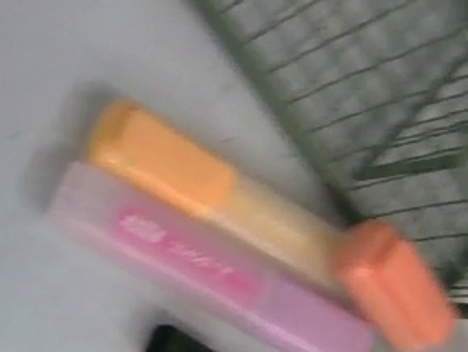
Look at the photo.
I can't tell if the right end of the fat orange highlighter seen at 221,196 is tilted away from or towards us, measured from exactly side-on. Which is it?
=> away
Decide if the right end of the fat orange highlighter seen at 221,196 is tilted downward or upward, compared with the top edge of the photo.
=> down
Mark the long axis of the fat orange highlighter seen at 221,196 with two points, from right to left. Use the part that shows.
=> 358,275 and 96,124
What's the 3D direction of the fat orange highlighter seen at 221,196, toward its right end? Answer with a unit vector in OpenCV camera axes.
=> x=0.75, y=0.48, z=0.46
